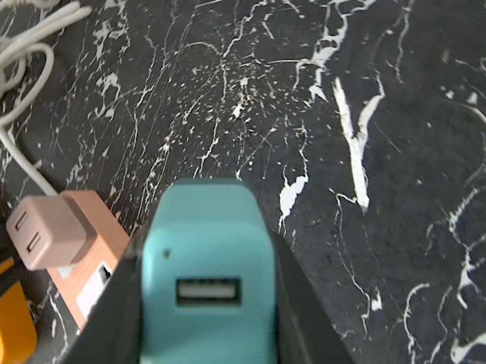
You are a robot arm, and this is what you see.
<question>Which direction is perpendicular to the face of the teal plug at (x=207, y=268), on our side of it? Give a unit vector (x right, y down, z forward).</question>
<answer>(0.09, 0.25, -0.97)</answer>
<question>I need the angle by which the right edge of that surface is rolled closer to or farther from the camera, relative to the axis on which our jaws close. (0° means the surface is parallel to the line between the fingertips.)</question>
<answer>1 deg farther from the camera</answer>
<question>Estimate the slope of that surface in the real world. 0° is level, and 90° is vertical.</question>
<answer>29 deg</answer>
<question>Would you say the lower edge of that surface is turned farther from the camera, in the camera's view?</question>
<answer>Yes</answer>
